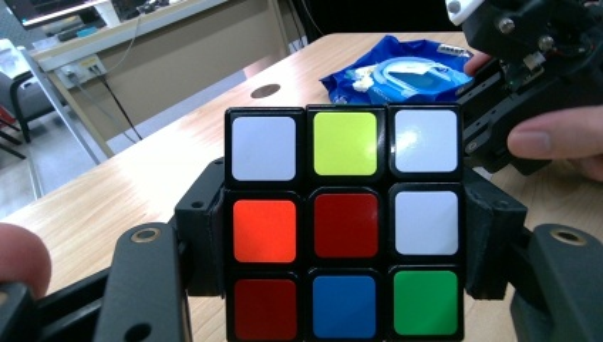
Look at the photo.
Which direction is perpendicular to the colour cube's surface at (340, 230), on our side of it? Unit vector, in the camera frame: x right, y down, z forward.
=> [-0.04, -0.04, -1.00]
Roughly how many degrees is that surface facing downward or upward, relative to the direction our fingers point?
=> up by 20°
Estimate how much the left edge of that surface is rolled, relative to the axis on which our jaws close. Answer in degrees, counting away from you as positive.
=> 2
